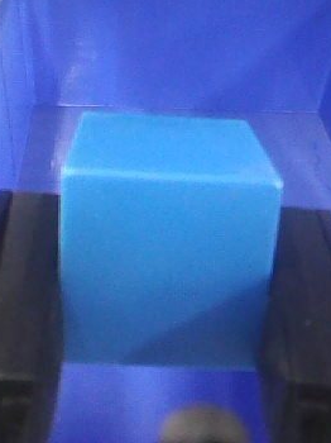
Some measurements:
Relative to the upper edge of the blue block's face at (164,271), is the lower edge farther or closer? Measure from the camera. farther
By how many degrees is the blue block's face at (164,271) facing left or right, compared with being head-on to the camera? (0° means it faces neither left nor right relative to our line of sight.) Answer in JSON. {"direction": "right", "degrees": 2}
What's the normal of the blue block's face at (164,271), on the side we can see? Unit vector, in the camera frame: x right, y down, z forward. [0.03, 0.54, -0.84]
